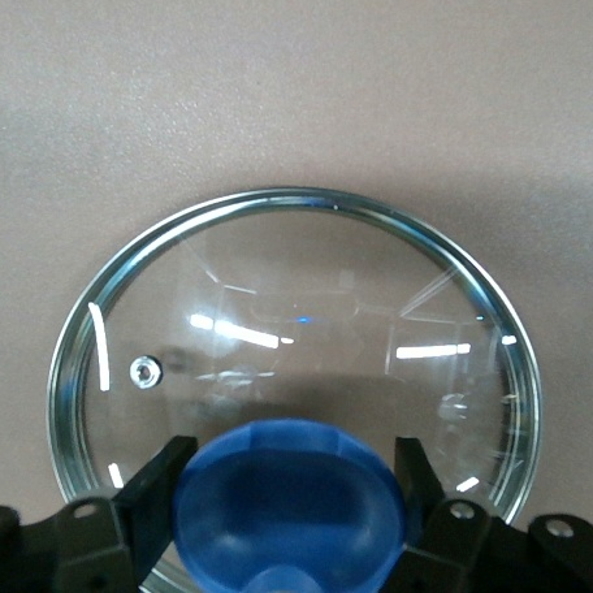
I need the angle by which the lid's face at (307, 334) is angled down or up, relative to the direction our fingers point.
Down by 7 degrees.
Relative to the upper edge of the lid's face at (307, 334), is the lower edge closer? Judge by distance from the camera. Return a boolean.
False
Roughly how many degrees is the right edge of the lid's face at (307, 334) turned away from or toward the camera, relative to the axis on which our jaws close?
0 degrees.
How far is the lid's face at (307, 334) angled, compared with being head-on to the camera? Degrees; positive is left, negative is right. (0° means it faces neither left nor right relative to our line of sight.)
2
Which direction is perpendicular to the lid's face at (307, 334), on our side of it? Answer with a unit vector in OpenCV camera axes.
x=-0.06, y=0.22, z=-0.97
